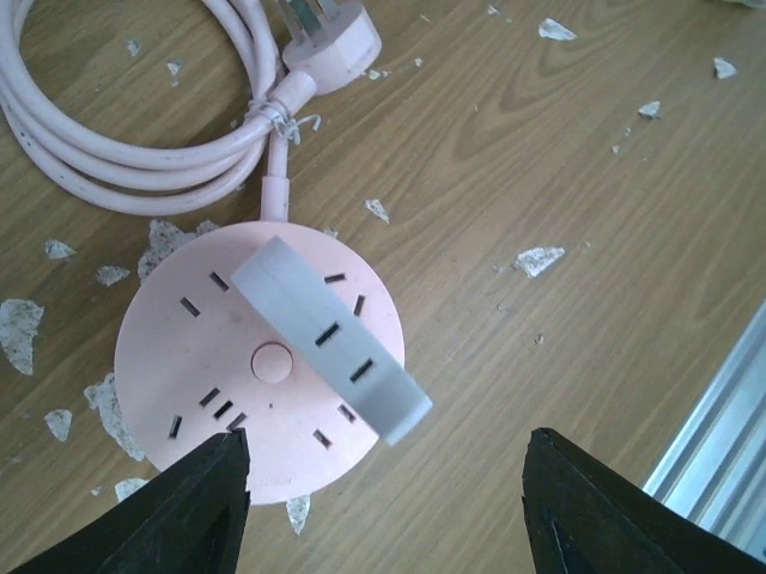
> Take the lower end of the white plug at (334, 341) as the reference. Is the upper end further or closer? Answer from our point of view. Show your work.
Ends: upper (254, 255); lower (414, 426)
Axis, lower to upper (right, down, forward): x=-0.65, y=-0.74, z=-0.18
Result: closer
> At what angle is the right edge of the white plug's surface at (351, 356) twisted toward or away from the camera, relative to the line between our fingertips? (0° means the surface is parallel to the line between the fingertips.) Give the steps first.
Normal (right, down, forward): x=0.23, y=0.06, z=-0.97
Line between the fingertips: x=1.00, y=-0.01, z=0.00
Result: 13 degrees away
